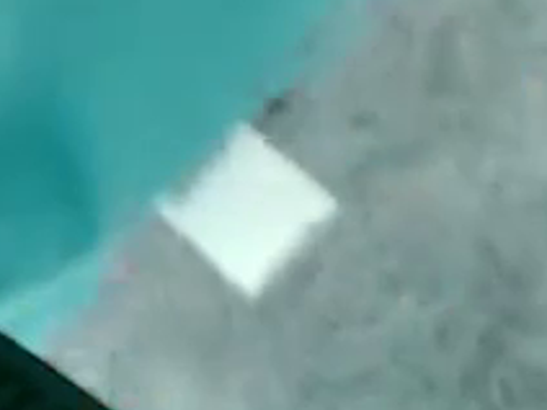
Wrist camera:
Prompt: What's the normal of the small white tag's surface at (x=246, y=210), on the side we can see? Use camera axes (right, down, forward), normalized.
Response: x=0.43, y=0.65, z=-0.63

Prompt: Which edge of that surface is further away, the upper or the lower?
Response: lower

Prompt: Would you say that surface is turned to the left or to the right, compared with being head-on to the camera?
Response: right

